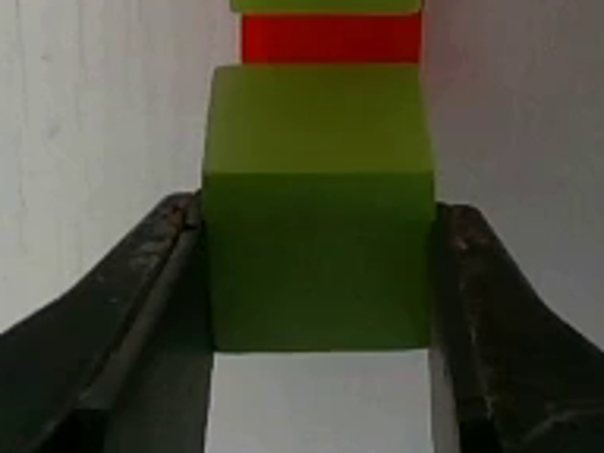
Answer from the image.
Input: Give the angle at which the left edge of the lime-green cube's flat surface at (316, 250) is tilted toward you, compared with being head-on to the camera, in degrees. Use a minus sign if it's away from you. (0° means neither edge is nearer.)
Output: -1
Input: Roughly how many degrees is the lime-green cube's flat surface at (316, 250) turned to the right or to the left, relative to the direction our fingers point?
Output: right by 2 deg
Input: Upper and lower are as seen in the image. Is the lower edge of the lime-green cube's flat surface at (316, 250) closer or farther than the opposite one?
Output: farther
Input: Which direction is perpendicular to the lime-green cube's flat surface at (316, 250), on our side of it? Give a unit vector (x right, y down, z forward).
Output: (-0.03, 0.53, -0.85)
